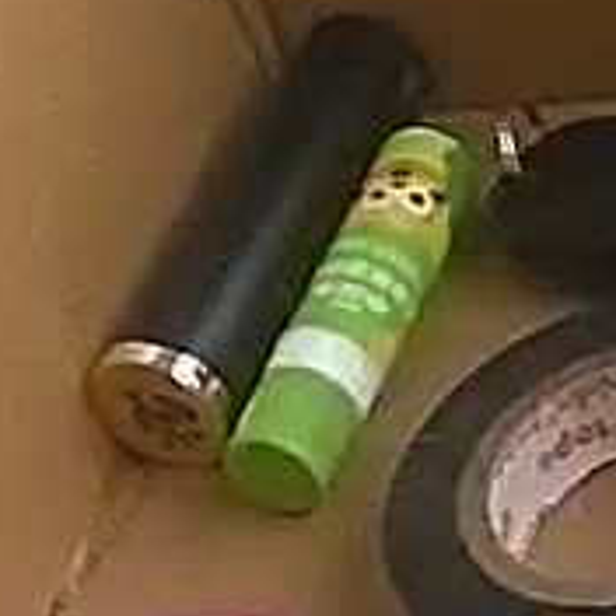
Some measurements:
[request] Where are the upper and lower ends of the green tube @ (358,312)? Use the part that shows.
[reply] (457,120) and (258,505)
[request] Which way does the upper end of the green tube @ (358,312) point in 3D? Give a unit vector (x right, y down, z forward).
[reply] (0.38, -0.71, 0.59)
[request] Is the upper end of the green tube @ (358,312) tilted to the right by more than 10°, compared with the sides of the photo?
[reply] Yes
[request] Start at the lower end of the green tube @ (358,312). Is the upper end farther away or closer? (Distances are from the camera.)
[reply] Farther away
